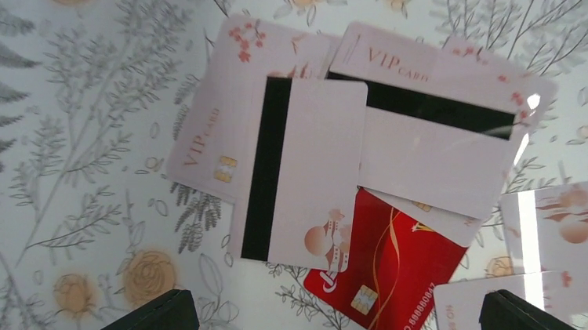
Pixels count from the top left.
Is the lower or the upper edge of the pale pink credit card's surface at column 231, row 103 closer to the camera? The lower edge.
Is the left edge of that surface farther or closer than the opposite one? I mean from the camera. Farther.
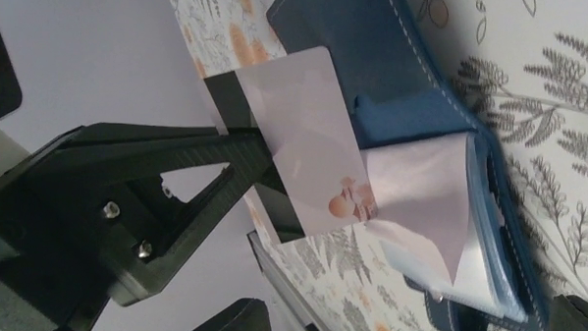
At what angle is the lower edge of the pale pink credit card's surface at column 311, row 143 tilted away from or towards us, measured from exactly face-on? 21 degrees away from us.
